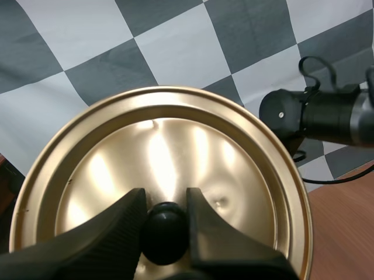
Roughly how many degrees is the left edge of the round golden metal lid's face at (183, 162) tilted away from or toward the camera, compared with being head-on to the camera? 0 degrees
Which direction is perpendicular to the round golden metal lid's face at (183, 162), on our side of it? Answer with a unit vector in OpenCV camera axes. [0.01, -0.13, -0.99]
